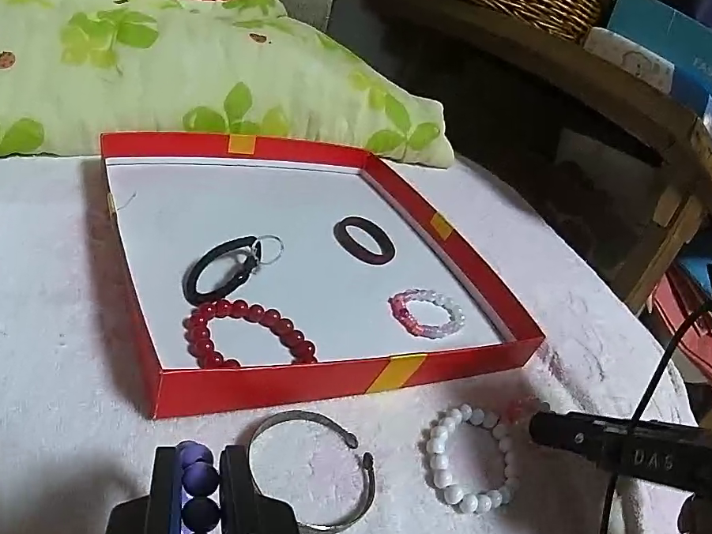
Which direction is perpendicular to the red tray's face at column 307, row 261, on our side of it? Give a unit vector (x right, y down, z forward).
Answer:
x=0.35, y=-0.79, z=-0.51
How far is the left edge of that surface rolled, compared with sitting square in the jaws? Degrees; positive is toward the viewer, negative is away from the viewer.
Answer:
7
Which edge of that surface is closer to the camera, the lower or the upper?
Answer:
the lower edge
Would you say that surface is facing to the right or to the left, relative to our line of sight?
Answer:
right
